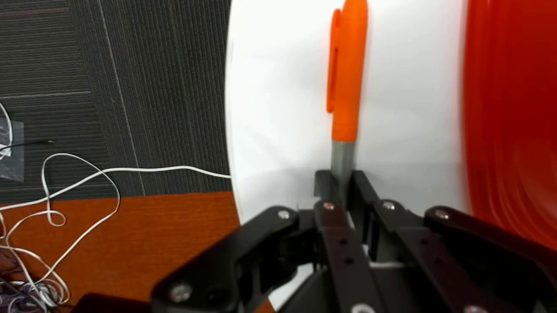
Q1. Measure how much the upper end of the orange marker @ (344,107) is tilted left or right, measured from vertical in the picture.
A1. right by 3°

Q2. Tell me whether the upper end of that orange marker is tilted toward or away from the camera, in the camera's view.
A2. toward

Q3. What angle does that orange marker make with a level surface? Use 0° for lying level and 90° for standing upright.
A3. 1°

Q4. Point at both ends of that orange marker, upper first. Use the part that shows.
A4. (349,0) and (340,205)

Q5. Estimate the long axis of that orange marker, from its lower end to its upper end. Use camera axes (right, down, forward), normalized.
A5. (-0.02, -0.94, -0.33)

